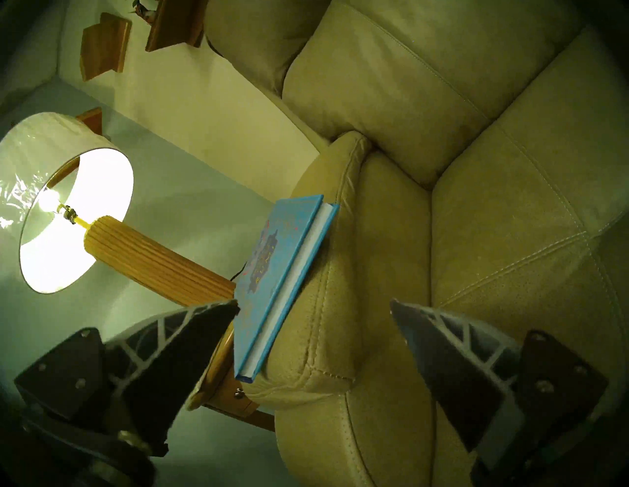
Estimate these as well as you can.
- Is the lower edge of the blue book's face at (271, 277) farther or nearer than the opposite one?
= nearer
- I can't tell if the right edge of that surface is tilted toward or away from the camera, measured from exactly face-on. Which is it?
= toward
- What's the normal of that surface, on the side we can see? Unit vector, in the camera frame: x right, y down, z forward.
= x=-0.84, y=-0.40, z=-0.37
